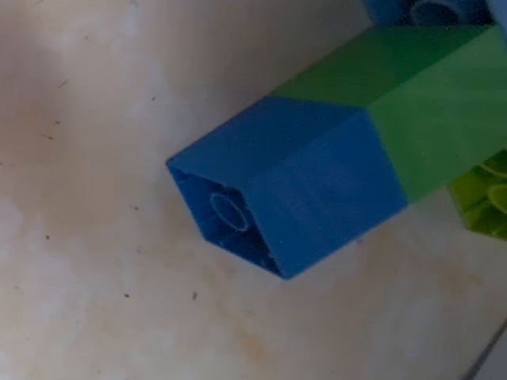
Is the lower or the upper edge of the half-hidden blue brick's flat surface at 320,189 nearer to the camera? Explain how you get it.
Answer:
Normal (right, down, forward): x=0.64, y=0.22, z=-0.74
Result: the upper edge
